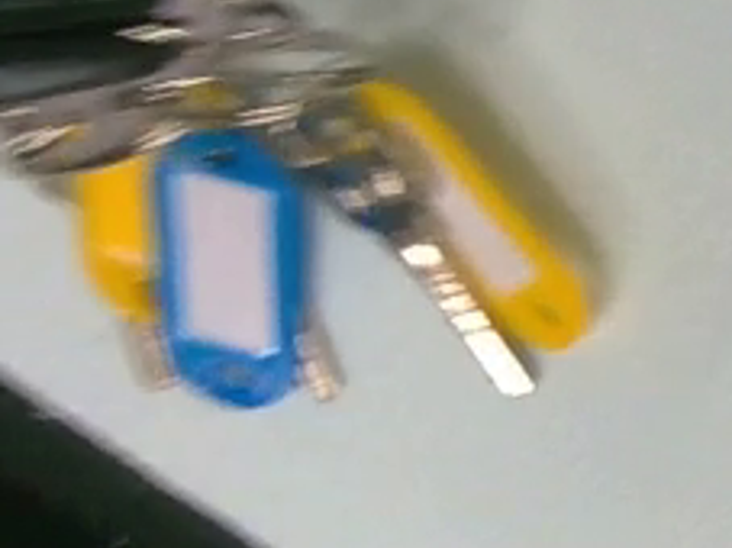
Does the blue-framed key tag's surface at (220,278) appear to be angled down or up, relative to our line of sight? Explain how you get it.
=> Normal (right, down, forward): x=-0.49, y=0.36, z=-0.79
Result: down
